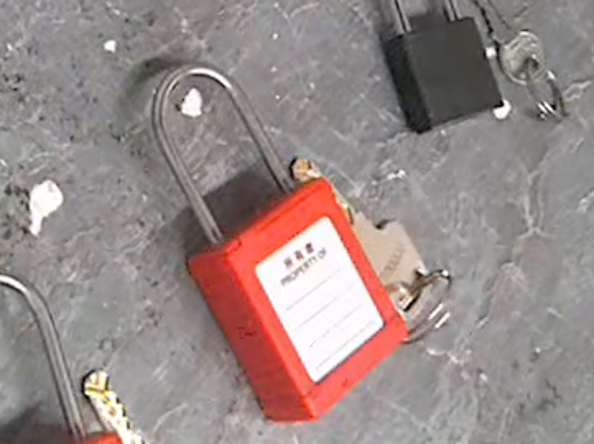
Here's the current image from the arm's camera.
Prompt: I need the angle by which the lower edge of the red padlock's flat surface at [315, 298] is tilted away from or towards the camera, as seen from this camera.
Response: 9 degrees towards the camera.

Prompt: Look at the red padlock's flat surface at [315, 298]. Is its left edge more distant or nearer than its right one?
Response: Nearer.

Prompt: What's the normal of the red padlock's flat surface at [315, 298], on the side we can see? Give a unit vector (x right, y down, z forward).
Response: x=0.55, y=-0.18, z=-0.81

